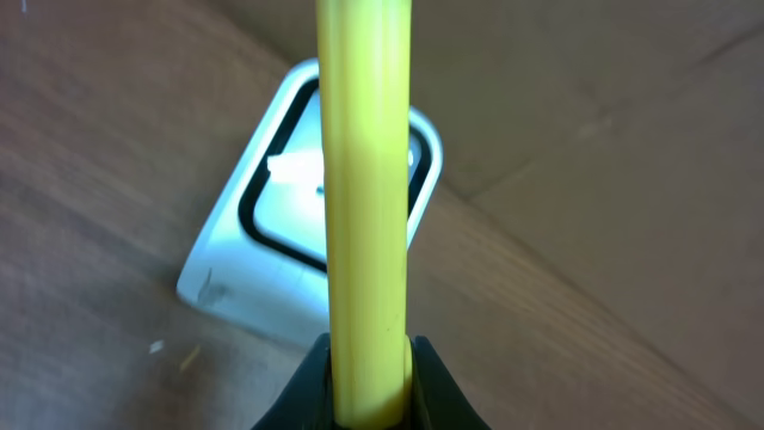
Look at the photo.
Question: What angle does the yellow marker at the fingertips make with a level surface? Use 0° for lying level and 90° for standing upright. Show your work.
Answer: Ends: upper [365, 0]; lower [367, 428]
Axis, lower to upper (right, down, forward): [0.00, -0.98, -0.21]
Up: [0.47, -0.34, -0.81]
Result: 30 deg

